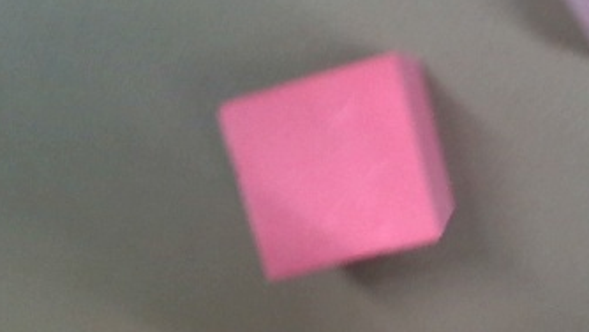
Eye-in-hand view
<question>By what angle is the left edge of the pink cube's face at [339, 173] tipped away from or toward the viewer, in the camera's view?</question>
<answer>14° away from the viewer</answer>
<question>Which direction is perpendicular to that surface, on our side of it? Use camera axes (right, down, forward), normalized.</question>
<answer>x=-0.31, y=0.09, z=-0.95</answer>
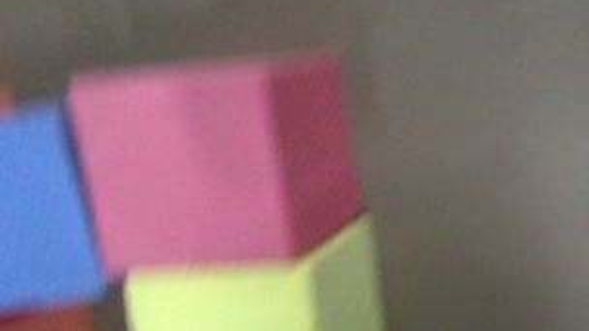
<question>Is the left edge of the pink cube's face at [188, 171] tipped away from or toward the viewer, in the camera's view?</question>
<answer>away from the viewer</answer>
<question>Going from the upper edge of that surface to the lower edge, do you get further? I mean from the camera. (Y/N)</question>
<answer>Y</answer>
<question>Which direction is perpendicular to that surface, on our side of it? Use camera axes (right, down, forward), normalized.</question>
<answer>x=-0.40, y=0.21, z=-0.89</answer>
